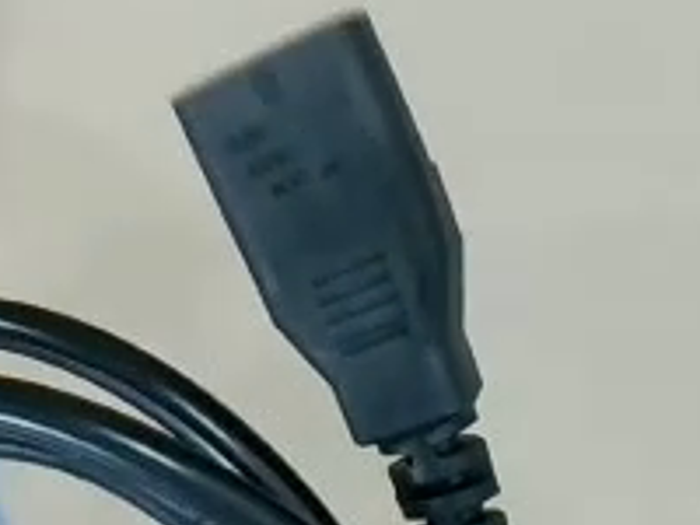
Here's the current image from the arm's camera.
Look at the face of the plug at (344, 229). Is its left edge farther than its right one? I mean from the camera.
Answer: yep
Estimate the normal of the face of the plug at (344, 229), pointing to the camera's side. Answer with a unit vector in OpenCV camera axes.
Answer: x=-0.17, y=0.12, z=-0.98
